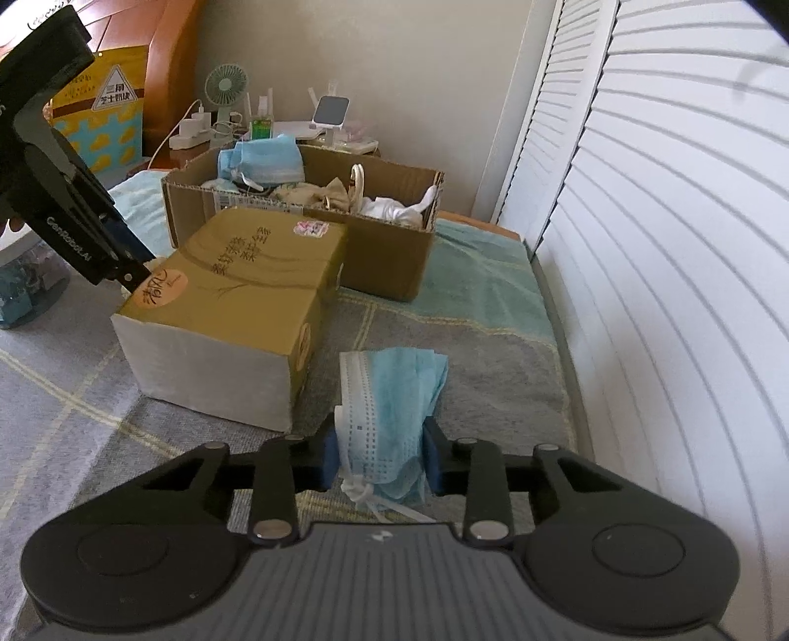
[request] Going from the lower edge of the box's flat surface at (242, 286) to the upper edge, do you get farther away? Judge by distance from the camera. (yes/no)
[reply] Yes
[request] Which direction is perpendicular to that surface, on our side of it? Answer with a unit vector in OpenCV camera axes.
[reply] [0.21, -0.75, -0.63]
